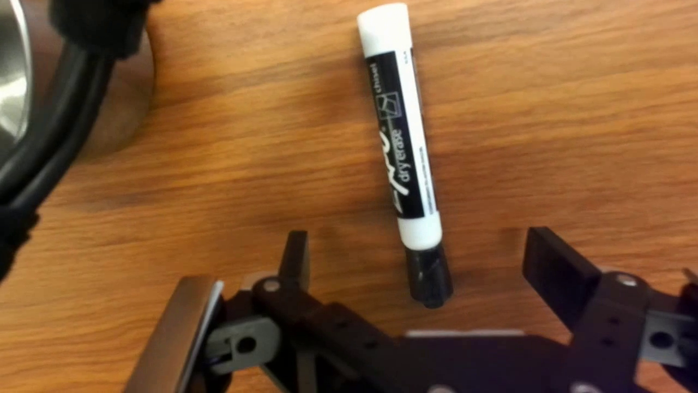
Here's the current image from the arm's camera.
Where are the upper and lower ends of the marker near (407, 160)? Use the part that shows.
(379, 6) and (434, 307)

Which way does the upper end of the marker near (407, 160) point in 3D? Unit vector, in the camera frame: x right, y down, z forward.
(-0.22, -0.94, -0.26)

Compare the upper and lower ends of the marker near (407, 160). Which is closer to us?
upper

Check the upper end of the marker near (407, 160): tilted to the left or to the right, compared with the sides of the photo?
left

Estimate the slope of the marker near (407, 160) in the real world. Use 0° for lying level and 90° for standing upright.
2°

